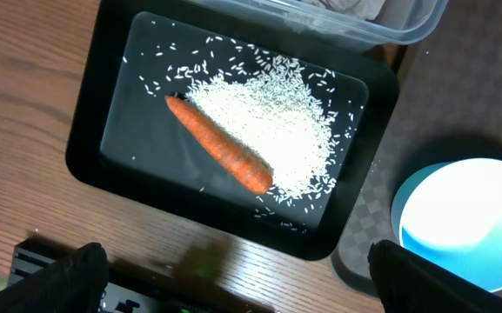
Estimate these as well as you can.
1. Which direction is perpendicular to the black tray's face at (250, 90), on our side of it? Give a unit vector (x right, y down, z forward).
(-0.04, 0.13, -0.99)
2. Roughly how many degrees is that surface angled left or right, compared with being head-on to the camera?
2° left
